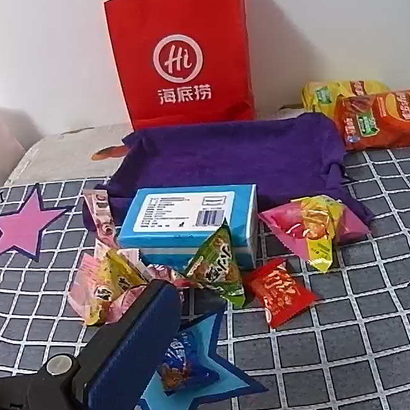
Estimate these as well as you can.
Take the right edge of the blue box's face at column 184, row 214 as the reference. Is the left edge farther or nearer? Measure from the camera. Farther
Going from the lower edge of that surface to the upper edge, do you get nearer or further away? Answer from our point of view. Further away
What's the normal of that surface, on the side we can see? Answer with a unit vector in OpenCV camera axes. (-0.21, -0.73, -0.65)
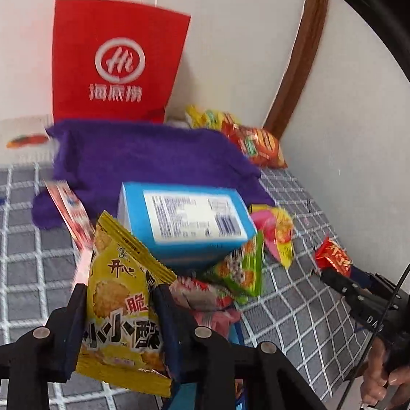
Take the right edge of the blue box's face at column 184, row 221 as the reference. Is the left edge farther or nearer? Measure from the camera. Nearer
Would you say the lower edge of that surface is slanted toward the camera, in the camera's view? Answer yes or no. Yes
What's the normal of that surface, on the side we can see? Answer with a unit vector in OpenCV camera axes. (0.41, -0.64, -0.65)
